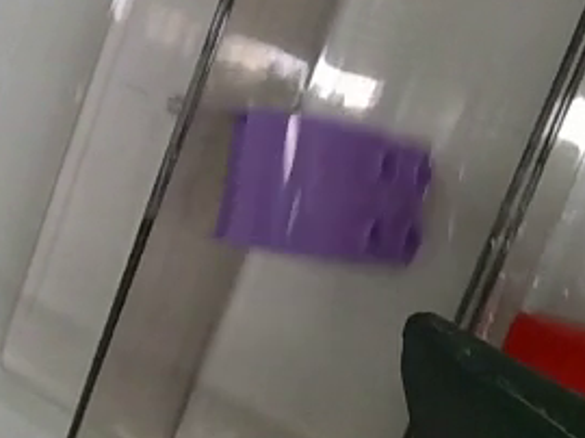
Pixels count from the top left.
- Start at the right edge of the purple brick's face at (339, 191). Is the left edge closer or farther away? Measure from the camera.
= closer
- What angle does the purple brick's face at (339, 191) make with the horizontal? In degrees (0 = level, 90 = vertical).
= 47 deg
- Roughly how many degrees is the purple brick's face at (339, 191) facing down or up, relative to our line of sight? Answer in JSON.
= {"direction": "down", "degrees": 7}
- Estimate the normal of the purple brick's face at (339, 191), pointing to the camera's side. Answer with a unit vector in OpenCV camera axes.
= [0.40, 0.14, -0.91]
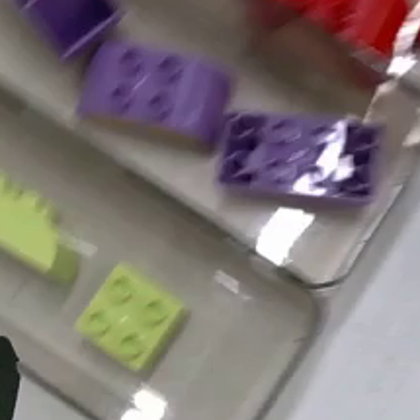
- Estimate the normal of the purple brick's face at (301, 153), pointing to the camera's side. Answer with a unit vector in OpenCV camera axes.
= [-0.12, -0.21, -0.97]
